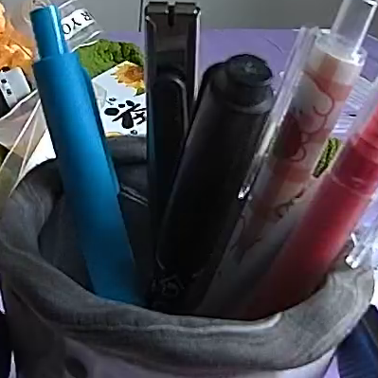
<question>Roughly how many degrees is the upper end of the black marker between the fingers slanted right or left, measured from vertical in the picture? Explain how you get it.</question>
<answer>Ends: upper [250, 54]; lower [166, 312]
Result: right by 18°</answer>
